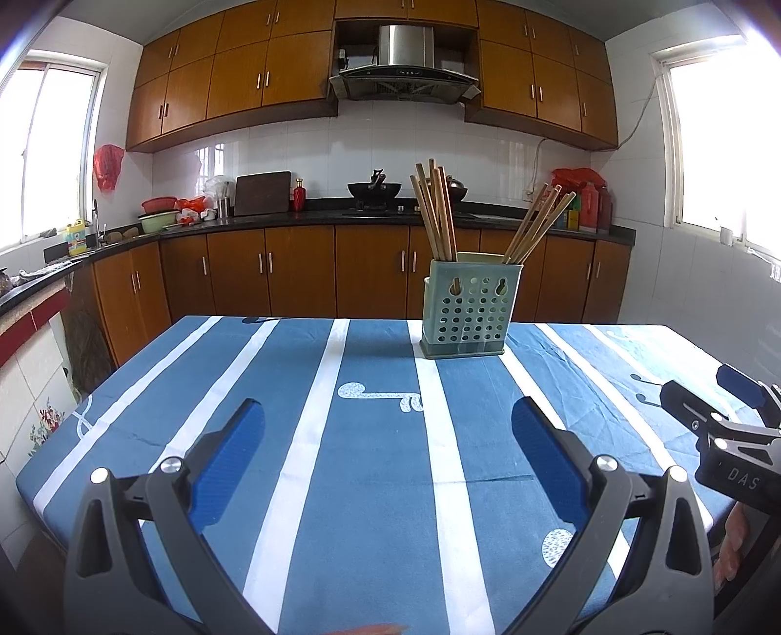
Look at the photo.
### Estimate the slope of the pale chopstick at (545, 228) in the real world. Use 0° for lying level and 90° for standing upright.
59°

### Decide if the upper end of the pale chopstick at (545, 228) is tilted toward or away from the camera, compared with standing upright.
toward the camera

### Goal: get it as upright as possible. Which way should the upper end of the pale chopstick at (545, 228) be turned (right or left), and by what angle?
turn it 30° left

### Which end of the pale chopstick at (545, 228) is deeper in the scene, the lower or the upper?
the lower end

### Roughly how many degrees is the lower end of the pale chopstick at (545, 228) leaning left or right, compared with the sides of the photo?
37° left

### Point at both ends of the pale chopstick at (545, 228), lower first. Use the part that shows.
(517, 265) and (572, 191)

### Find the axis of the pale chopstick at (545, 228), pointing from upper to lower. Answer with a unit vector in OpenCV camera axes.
x=-0.40, y=0.65, z=0.65

